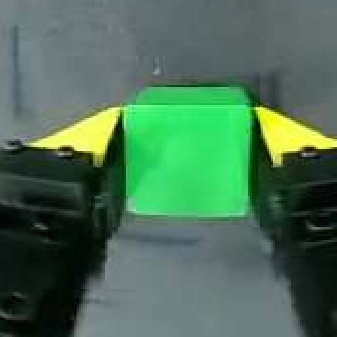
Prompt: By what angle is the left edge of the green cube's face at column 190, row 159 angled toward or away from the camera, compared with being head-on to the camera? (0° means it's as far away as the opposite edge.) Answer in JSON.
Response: {"direction": "away", "degrees": 3}

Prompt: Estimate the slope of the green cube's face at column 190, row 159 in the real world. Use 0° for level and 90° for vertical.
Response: 2°

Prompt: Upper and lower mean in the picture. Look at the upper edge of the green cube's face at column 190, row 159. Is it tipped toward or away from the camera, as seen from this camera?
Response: toward

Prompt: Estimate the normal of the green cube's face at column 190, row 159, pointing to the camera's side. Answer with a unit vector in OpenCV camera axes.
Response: [-0.09, 0.39, -0.92]

